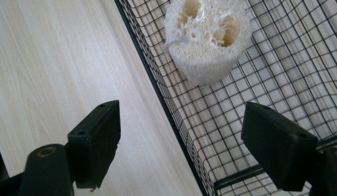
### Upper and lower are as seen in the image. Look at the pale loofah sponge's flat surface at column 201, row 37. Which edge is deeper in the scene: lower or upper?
The upper edge

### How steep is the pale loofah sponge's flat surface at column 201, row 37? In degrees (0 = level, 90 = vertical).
13 degrees

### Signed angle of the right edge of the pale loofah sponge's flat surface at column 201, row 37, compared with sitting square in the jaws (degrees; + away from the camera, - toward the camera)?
-1

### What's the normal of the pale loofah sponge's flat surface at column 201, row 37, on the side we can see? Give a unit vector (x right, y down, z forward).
[0.02, -0.17, -0.99]

